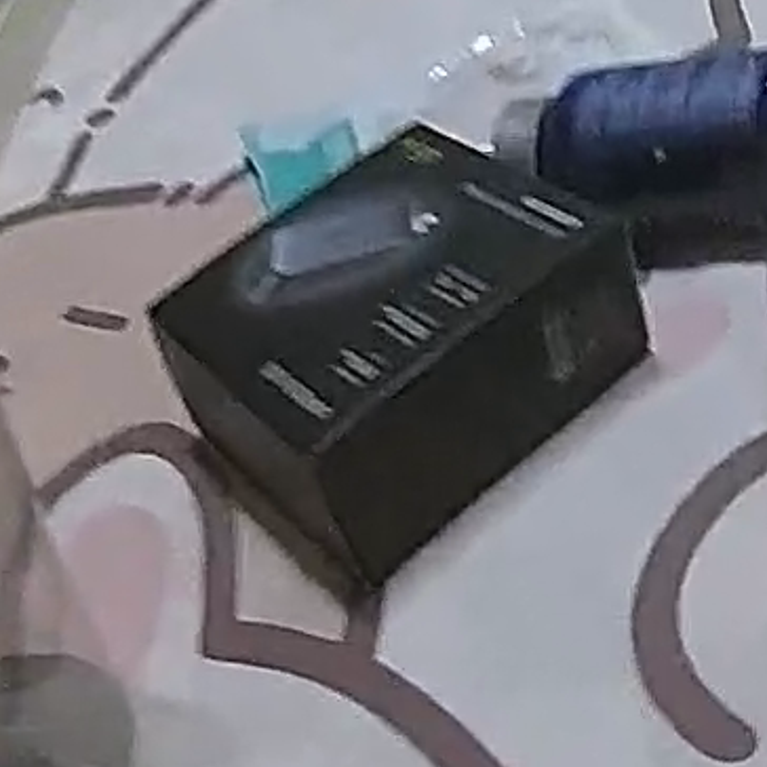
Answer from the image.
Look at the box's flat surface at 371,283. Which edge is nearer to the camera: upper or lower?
Lower.
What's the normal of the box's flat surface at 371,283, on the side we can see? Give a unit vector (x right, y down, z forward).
x=-0.32, y=-0.74, z=-0.60
